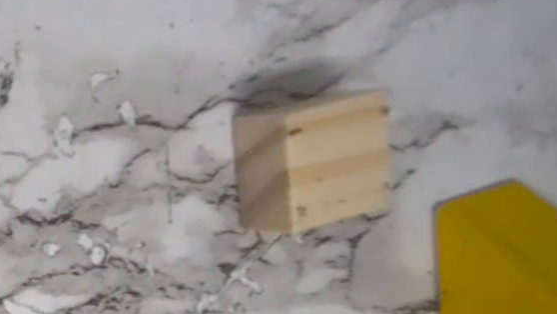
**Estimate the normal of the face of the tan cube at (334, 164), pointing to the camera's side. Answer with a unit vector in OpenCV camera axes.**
x=0.76, y=0.05, z=-0.65

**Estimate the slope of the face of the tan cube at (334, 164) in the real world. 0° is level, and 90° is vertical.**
1°.

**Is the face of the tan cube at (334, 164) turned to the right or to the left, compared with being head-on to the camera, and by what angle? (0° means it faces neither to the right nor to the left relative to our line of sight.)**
52° right.

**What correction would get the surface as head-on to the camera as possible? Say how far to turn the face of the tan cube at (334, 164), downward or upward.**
Turn it 5° up.

